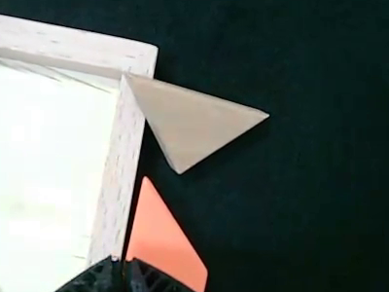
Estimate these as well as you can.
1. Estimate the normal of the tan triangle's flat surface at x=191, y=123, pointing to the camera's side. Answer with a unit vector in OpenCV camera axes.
x=0.16, y=-0.04, z=-0.99
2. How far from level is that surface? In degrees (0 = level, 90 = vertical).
10°.
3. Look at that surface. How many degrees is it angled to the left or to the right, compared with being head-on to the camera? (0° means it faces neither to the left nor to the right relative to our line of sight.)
9° to the right.
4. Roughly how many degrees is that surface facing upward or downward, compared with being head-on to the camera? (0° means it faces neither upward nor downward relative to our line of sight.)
5° upward.
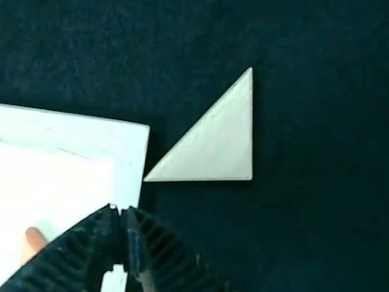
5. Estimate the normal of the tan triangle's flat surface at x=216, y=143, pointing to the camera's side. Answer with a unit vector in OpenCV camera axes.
x=0.04, y=0.06, z=-1.00
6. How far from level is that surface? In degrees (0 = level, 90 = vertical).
1°.
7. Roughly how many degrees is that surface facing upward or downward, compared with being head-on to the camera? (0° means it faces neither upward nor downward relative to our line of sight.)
3° downward.
